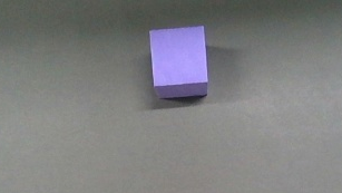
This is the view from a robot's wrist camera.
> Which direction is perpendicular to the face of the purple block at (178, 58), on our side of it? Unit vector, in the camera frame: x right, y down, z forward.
(-0.04, -0.17, -0.99)
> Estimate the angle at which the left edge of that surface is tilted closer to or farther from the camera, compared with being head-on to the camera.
farther from the camera by 1 degree
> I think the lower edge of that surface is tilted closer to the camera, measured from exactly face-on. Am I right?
yes
